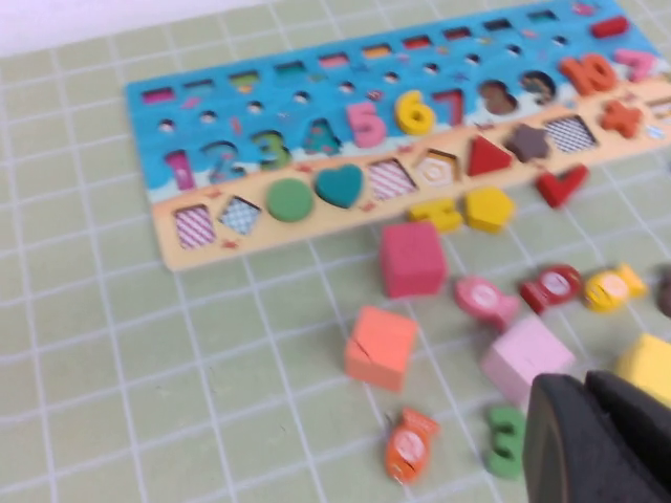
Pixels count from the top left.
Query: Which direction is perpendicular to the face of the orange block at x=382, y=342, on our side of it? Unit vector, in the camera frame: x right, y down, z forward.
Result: x=0.00, y=-0.51, z=-0.86
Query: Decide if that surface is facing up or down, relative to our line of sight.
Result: Up
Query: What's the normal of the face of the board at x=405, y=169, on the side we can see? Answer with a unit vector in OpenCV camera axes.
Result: x=0.03, y=-0.53, z=-0.85
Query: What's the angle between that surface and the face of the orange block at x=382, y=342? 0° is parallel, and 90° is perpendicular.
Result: 2 degrees
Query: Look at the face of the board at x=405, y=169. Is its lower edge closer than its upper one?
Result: Yes
